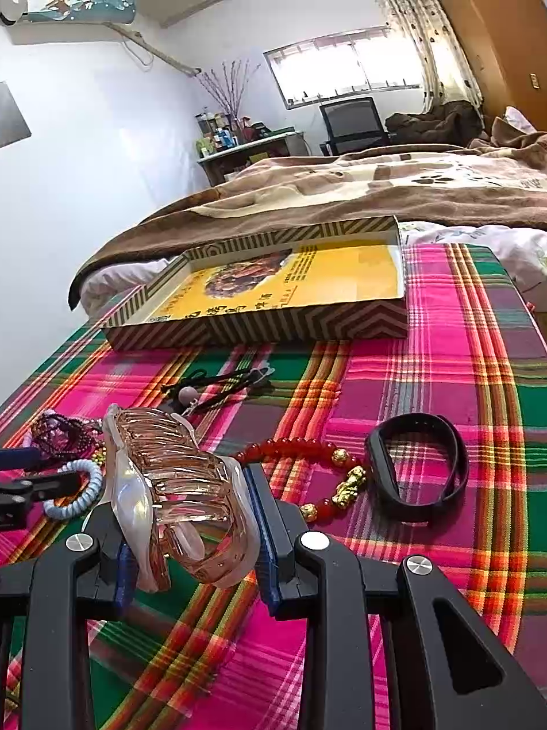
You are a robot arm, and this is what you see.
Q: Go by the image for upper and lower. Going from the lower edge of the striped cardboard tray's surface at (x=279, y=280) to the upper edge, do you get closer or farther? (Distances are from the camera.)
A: farther
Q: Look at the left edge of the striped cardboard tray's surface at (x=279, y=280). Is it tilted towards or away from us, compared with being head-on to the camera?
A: away from us
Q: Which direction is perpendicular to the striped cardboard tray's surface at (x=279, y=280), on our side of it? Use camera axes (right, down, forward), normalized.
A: x=-0.24, y=-0.79, z=-0.56
